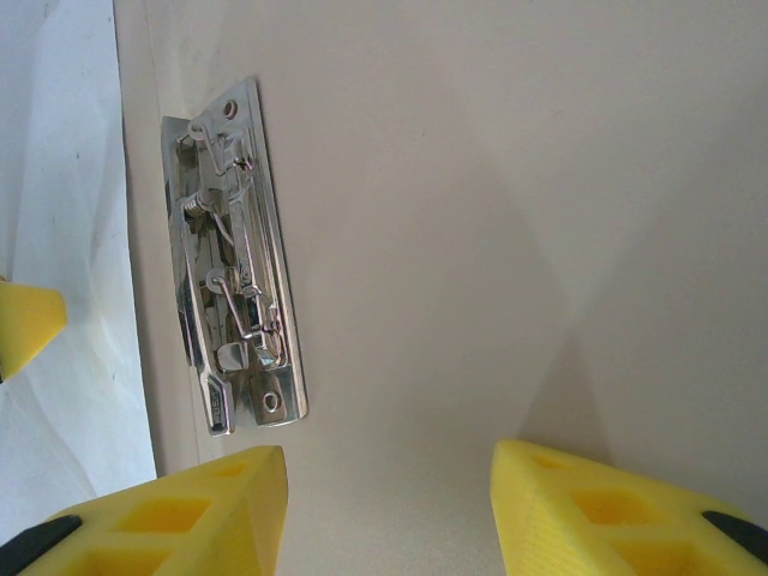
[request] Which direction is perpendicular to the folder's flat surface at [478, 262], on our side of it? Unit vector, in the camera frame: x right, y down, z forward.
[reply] x=-0.56, y=-0.03, z=-0.83
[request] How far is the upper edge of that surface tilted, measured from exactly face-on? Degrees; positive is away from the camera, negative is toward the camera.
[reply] 5
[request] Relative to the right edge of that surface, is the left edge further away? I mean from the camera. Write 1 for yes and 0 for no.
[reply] 1
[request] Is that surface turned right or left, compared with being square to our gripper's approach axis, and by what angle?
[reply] left by 37 degrees
